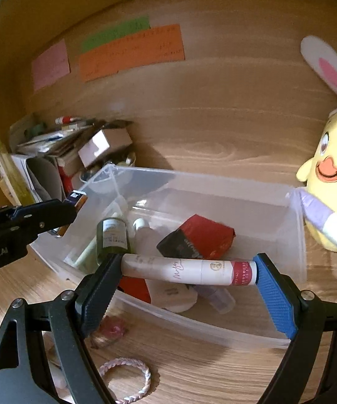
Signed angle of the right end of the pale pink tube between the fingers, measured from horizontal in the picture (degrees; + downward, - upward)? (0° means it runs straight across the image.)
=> 3
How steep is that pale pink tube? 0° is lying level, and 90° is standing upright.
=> 3 degrees
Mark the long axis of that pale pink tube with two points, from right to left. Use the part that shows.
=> (256, 272) and (121, 264)
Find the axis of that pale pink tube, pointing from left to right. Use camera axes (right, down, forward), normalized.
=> (0.98, 0.02, -0.21)
